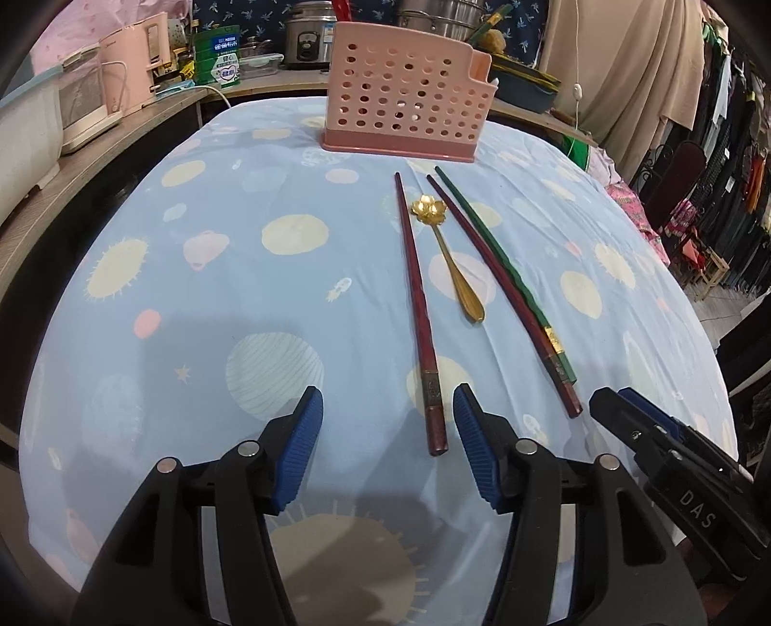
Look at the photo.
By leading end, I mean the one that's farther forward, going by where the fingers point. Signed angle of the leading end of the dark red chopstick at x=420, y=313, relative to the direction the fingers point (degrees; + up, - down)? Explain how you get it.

Ends: upper x=396, y=172; lower x=439, y=455
Axis, lower to upper (right, down, forward): [-0.05, -0.80, 0.60]
Fingers: [-0.01, -0.27, 0.96]
Result: 38

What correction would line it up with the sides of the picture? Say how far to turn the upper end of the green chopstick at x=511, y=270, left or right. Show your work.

Ends: upper x=434, y=168; lower x=575, y=382
Result: Turn it right by 33°.

